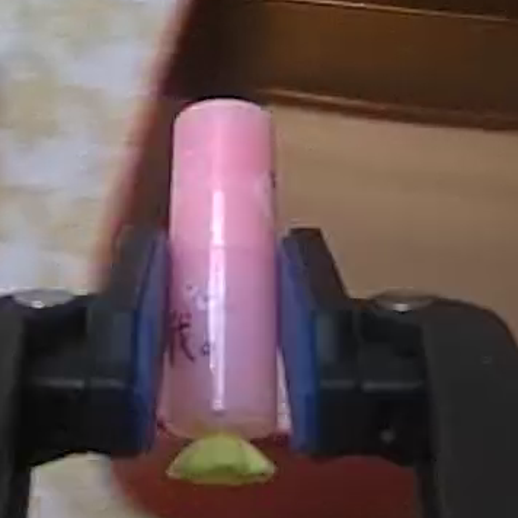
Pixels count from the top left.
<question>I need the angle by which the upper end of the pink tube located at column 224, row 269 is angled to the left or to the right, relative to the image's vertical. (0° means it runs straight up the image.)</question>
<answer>1 degree left</answer>
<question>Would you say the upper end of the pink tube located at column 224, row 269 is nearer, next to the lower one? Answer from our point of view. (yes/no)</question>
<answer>no</answer>
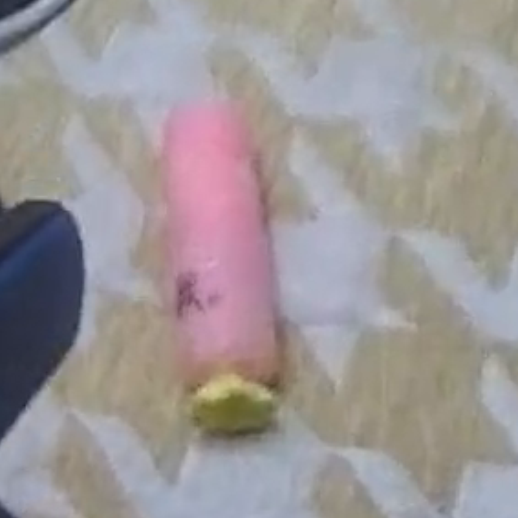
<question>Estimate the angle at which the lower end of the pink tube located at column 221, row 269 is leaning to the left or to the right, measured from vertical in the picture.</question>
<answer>6 degrees right</answer>
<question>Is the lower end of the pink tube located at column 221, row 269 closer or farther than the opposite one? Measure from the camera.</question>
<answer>closer</answer>
